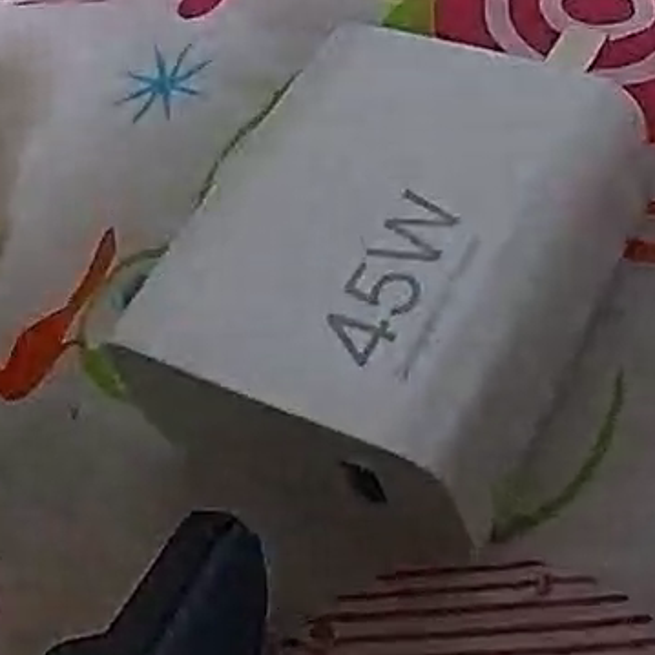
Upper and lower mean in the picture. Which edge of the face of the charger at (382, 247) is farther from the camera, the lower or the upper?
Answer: Upper
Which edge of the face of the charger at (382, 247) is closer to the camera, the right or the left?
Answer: Right
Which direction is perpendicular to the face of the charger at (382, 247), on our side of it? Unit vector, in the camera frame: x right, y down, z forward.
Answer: (-0.23, -0.56, -0.80)
